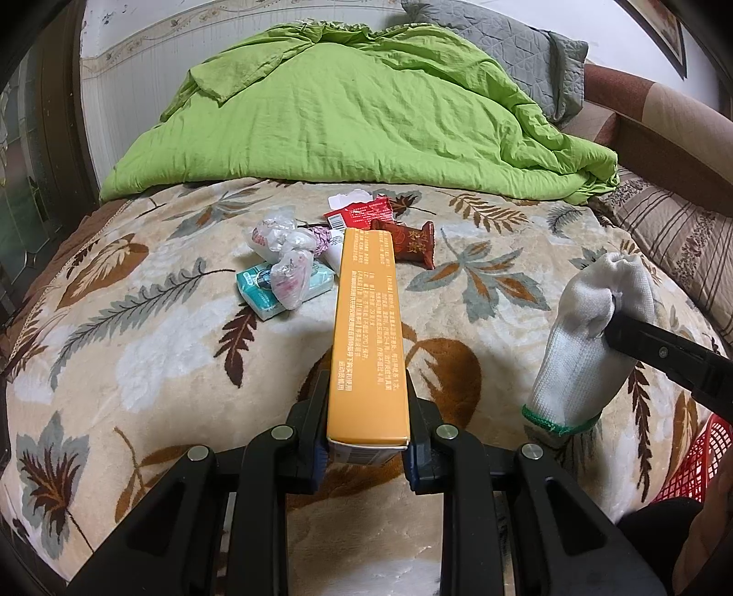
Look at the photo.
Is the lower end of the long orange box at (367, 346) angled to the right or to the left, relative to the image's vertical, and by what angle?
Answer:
0°
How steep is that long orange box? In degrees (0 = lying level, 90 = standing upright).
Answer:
6°
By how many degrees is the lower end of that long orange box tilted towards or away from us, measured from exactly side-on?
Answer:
towards us by 38°
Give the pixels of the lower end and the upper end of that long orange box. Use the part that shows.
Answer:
(368, 464) and (366, 228)
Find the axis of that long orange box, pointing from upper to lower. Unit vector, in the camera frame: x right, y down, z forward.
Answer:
[0.01, 0.75, -0.66]
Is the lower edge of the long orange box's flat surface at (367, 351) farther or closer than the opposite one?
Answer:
closer
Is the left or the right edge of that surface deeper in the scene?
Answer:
the right edge
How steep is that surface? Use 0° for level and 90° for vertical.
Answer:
7°
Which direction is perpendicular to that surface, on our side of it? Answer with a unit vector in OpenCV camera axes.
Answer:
[0.14, -0.65, -0.74]
